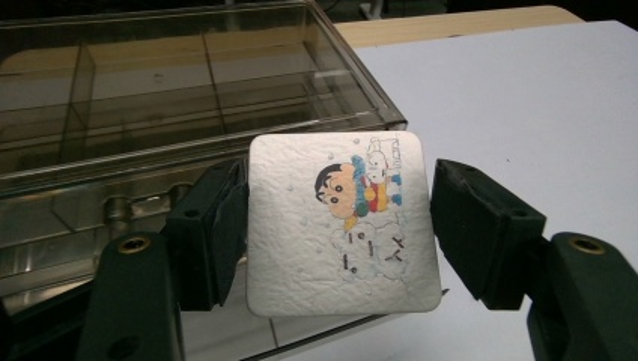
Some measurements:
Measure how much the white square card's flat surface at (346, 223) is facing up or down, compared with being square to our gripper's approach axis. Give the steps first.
Normal (right, down, forward): (0.03, -0.26, -0.97)
Fingers: (0.00, -0.30, 0.95)
Result: up by 33°
